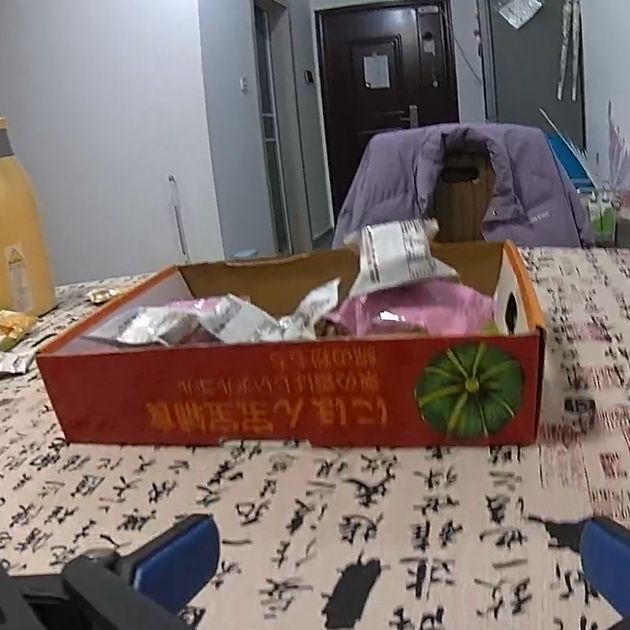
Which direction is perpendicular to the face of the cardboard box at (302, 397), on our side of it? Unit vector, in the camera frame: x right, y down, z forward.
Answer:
(-0.23, 0.38, -0.89)
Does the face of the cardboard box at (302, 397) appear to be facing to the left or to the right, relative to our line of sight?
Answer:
Left.
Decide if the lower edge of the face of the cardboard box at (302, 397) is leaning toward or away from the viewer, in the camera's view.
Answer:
Away.
